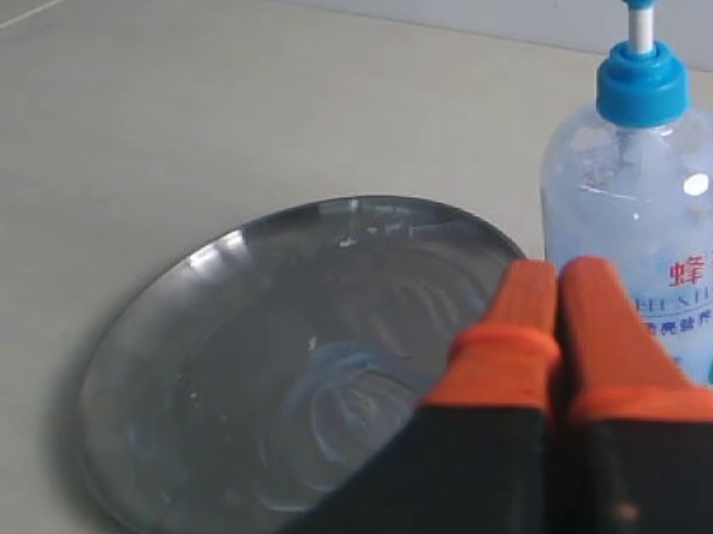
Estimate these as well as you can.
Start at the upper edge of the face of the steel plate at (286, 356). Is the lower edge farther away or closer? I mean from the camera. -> Closer.
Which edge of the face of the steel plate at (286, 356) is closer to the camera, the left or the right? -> Right.
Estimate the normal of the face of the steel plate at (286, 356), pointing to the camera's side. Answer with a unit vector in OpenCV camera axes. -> x=-0.19, y=-0.72, z=-0.67
